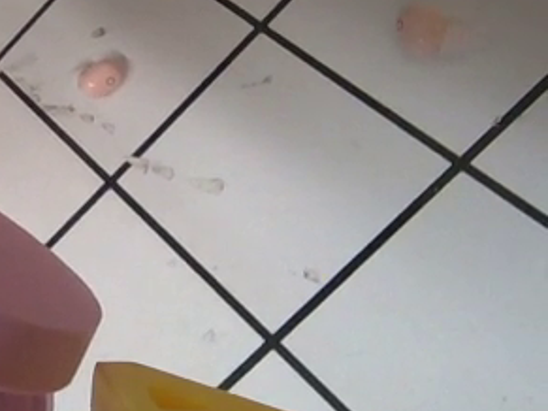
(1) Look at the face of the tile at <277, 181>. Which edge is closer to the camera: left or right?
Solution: Right
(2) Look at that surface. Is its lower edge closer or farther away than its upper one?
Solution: Closer
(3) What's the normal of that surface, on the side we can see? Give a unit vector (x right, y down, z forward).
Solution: x=-0.14, y=-0.23, z=-0.96
